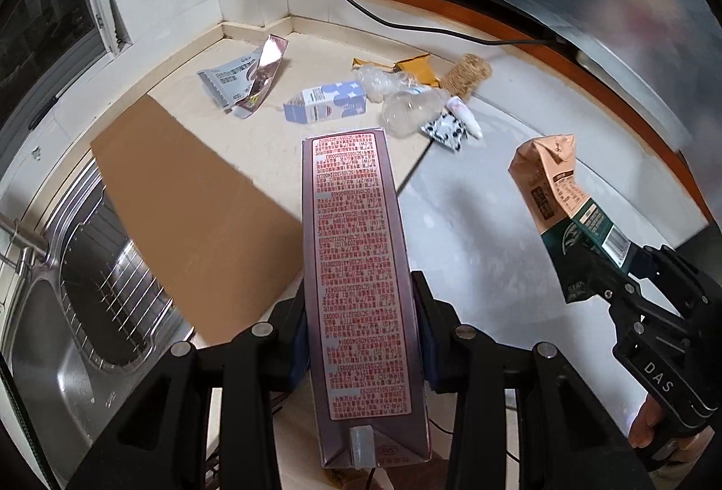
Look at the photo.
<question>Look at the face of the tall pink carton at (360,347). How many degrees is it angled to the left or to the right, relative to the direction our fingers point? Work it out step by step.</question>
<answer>Normal (right, down, forward): (-0.06, -0.32, -0.94)
Fingers: (-0.02, -0.38, 0.92)
Result: 6 degrees left.</answer>
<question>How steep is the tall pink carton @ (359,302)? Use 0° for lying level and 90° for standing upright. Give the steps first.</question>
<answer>Ends: upper (341,131); lower (380,469)
Axis, lower to upper (right, down, forward): (-0.11, -0.95, 0.30)
Up: (0.06, -0.38, -0.92)
Result: 4 degrees.</answer>
